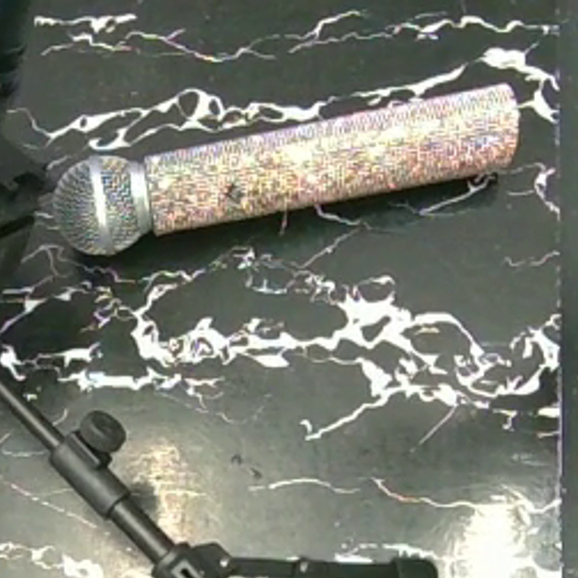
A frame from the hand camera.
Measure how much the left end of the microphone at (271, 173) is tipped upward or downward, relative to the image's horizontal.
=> 11° down
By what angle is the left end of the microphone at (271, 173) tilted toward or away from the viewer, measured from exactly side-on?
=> 10° toward
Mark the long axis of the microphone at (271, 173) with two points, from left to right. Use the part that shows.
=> (54, 217) and (517, 124)
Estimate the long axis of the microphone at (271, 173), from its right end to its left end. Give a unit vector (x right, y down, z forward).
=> [-0.97, 0.15, -0.17]
